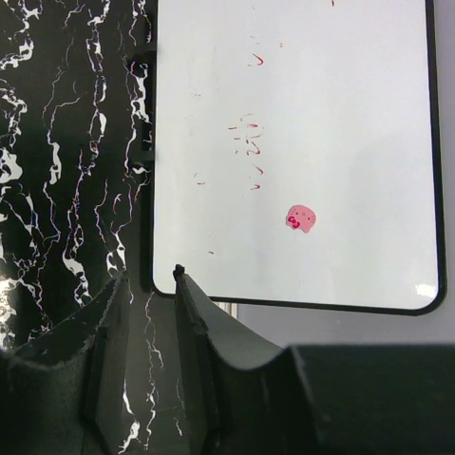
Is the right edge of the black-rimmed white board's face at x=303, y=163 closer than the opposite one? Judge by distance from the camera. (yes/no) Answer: yes
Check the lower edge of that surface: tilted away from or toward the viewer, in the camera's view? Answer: toward
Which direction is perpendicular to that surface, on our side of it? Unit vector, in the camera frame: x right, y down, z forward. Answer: x=-0.39, y=-0.09, z=-0.92
